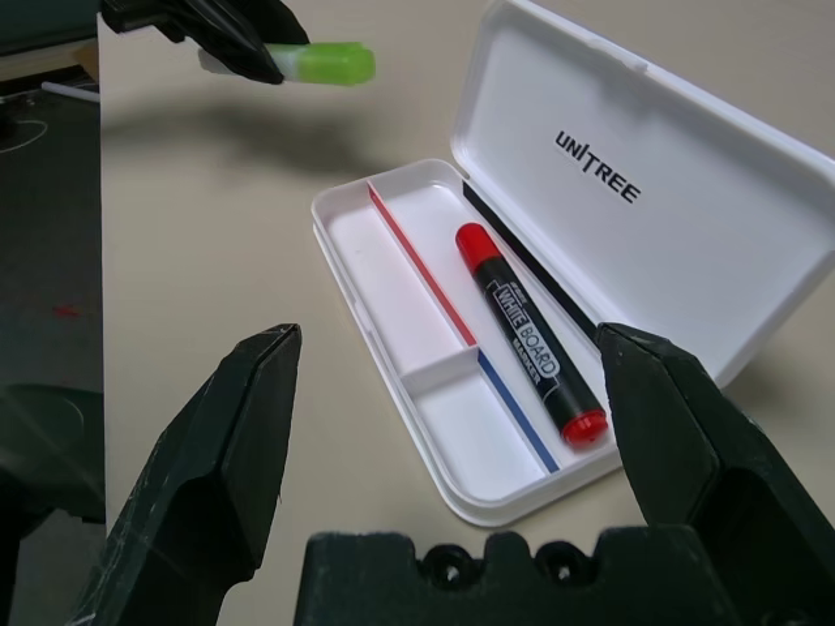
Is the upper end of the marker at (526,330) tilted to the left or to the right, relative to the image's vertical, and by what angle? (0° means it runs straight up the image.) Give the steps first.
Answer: Ends: upper (463,225); lower (593,442)
Result: to the left by 31°
